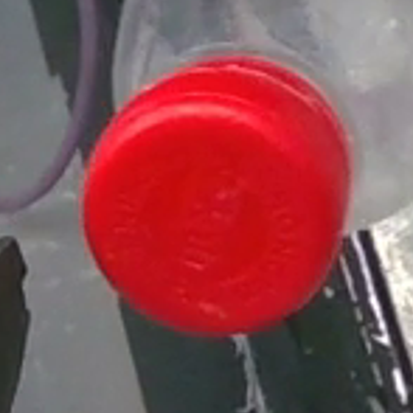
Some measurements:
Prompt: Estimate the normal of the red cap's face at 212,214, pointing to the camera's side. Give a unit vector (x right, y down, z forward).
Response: [-0.21, 0.28, -0.94]

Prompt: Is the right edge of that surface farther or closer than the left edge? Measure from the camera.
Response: closer

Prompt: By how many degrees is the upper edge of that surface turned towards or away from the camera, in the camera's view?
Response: 17° towards the camera

